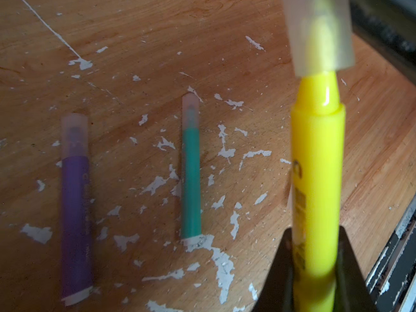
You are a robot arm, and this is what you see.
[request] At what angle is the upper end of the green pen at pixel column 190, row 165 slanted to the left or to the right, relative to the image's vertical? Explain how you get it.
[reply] Ends: upper column 189, row 93; lower column 190, row 244
Result: 0 deg.
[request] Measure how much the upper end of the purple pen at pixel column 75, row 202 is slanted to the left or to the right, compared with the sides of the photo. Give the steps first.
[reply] Ends: upper column 74, row 113; lower column 77, row 302
Result: Left by 1 deg.
